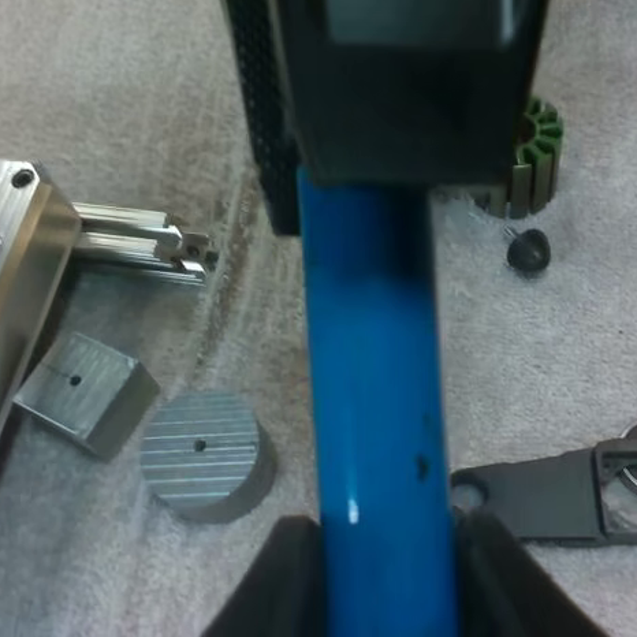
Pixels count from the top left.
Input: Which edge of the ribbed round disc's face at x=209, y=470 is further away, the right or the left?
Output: Left.
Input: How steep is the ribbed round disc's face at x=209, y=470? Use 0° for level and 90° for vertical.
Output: 0 deg.
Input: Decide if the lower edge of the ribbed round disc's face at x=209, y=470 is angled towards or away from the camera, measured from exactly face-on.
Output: Towards.
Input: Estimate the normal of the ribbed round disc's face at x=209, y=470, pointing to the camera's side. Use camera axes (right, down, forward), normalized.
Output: [-0.18, -0.45, -0.88]
